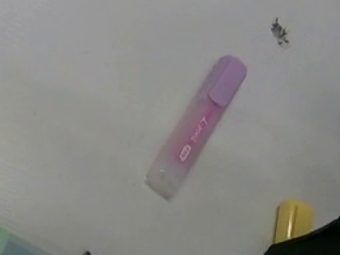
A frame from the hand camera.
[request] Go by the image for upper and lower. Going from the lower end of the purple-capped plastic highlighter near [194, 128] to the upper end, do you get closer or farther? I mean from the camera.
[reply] farther
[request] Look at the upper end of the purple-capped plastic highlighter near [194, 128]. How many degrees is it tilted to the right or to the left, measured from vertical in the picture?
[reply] 31° to the right
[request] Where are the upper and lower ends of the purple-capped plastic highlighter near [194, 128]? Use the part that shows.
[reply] [237, 58] and [156, 192]
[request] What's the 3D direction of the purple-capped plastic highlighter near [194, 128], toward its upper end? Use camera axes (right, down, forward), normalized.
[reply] (0.45, -0.73, 0.51)
